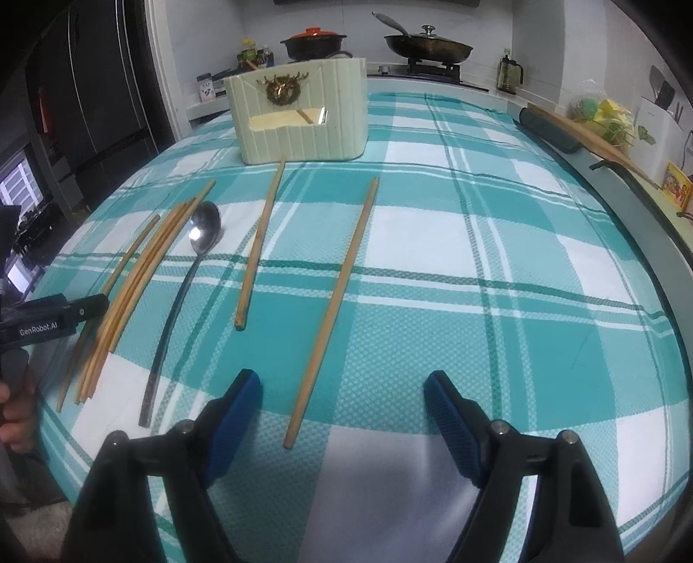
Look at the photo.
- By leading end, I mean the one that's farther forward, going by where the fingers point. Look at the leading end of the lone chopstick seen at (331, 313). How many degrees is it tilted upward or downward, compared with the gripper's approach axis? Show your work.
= Ends: upper (377, 177); lower (286, 449)
Axis, lower to upper (right, down, forward): [0.24, -0.73, 0.64]
Fingers: [-0.02, -0.19, 0.98]
Result: up by 38 degrees
